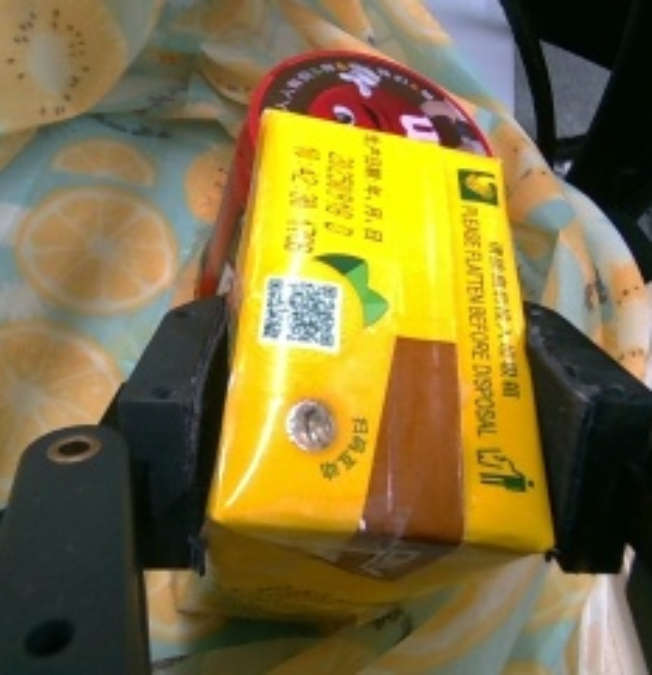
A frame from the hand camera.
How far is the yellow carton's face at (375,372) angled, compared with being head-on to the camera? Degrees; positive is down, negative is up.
-26
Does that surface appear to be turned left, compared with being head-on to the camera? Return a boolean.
False
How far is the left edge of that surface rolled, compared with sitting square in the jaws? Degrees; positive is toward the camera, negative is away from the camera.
10
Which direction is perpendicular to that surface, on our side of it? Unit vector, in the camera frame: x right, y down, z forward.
x=0.21, y=-0.47, z=-0.86
